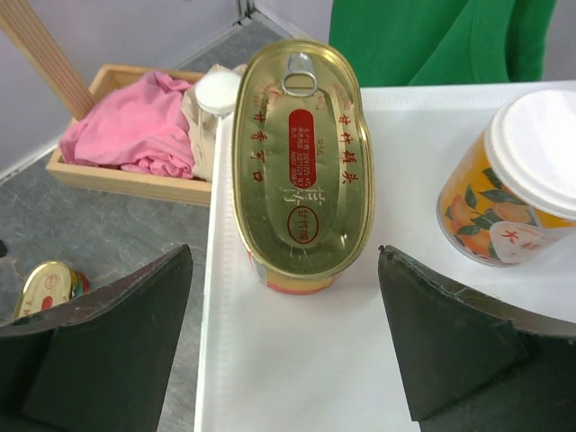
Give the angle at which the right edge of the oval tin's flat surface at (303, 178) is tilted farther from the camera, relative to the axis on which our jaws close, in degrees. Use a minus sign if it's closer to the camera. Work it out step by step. Normal (right, down, forward): x=0.04, y=-0.38, z=-0.92
Line between the fingertips: x=1.00, y=0.00, z=0.01
Result: 2
